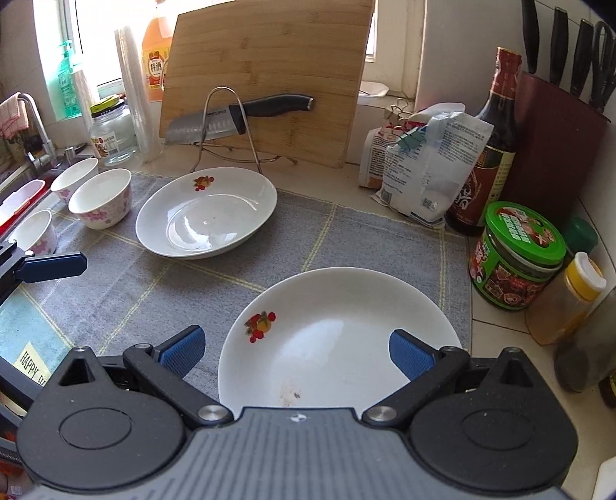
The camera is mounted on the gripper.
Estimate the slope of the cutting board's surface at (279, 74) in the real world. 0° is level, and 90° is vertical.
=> 68°
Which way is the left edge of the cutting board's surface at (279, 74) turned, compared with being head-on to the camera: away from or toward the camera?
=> away
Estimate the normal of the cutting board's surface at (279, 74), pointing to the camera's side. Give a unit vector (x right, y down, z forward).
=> [-0.40, 0.32, -0.86]
